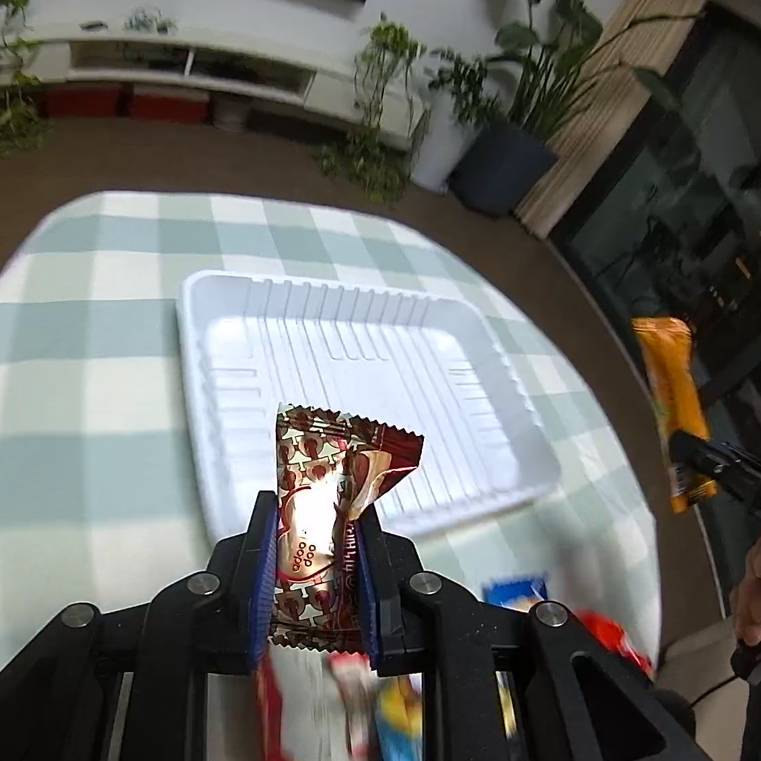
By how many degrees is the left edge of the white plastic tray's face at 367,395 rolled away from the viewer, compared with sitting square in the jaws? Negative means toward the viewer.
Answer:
-19
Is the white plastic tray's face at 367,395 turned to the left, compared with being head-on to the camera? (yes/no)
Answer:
No
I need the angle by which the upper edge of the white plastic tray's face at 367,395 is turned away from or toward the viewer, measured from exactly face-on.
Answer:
36° away from the viewer
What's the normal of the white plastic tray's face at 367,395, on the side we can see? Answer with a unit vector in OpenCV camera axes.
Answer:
x=0.46, y=-0.55, z=-0.70
